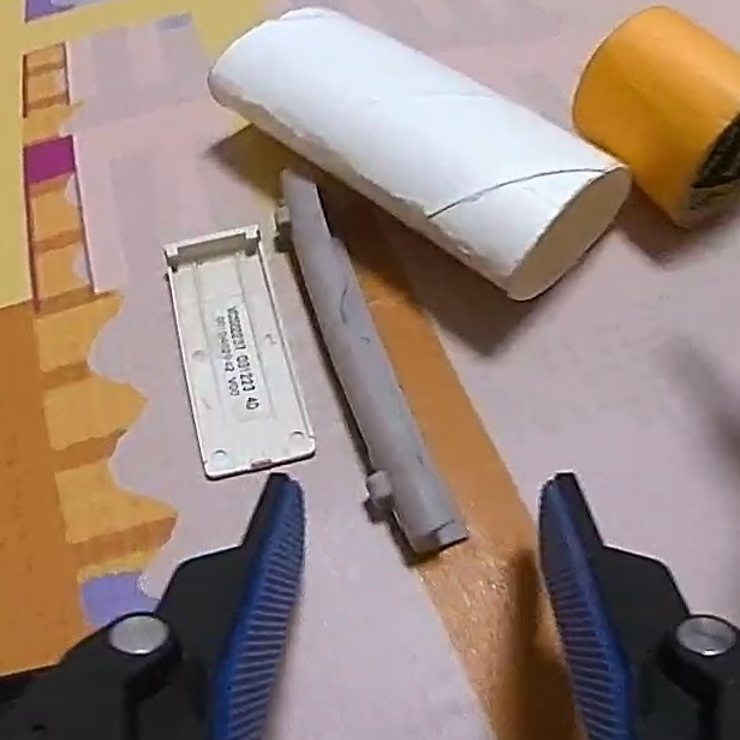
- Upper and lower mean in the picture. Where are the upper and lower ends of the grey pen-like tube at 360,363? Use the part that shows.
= 287,172 and 437,553
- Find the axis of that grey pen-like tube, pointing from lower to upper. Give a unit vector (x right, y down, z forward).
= (-0.33, -0.82, 0.46)
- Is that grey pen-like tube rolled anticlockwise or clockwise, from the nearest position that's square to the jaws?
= Anticlockwise
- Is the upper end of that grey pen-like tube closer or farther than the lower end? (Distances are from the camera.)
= Farther
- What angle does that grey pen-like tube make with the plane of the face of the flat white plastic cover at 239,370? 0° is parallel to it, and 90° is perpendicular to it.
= 1 degree
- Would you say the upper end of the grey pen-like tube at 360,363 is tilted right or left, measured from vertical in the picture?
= Left
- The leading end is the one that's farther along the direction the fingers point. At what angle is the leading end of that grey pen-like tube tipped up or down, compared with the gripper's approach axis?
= 42 degrees up
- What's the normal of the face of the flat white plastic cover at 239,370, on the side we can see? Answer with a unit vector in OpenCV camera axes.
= (0.01, -0.51, -0.86)
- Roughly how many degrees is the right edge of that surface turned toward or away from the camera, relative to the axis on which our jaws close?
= 3 degrees away from the camera
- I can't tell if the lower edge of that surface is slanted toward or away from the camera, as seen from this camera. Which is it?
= Toward the camera
